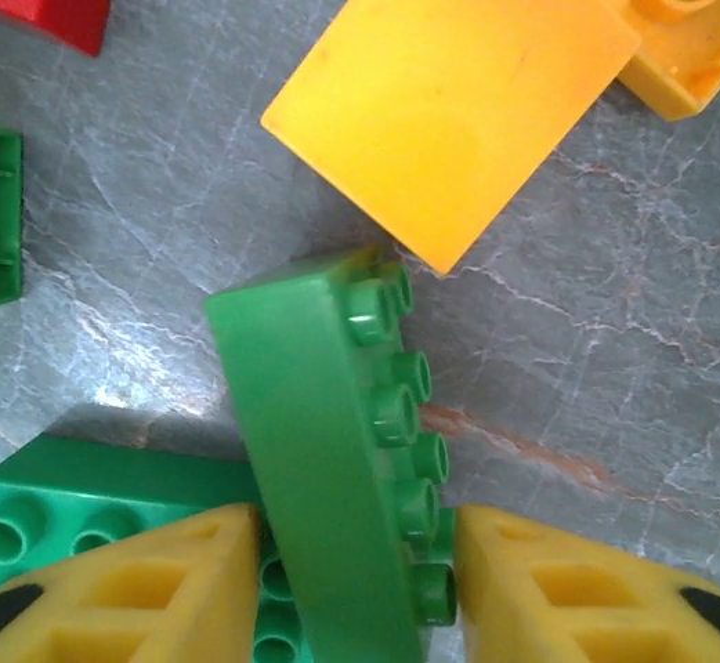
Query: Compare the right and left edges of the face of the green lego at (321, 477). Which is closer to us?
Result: The right edge.
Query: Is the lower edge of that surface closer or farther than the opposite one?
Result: Farther.
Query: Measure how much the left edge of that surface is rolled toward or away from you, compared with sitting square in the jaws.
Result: 7 deg away from me.
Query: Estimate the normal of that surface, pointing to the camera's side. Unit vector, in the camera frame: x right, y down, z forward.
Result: x=-0.13, y=0.27, z=-0.96
